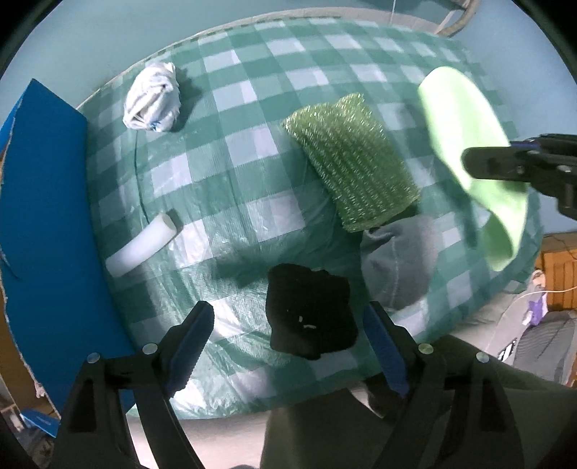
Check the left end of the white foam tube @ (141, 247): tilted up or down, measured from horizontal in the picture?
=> down
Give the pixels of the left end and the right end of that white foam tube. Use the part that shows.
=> (110, 274) and (175, 221)
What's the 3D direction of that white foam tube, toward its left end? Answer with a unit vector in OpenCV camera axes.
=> x=-0.84, y=0.53, z=-0.10
